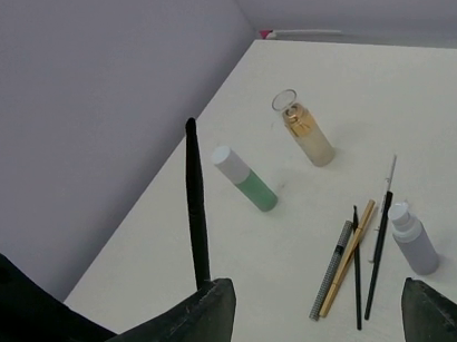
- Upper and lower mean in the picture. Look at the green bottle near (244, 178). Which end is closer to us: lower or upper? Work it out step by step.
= Ends: upper (216, 149); lower (272, 207)
Axis, lower to upper (right, down, forward): [-0.57, -0.58, -0.58]
Result: Upper.
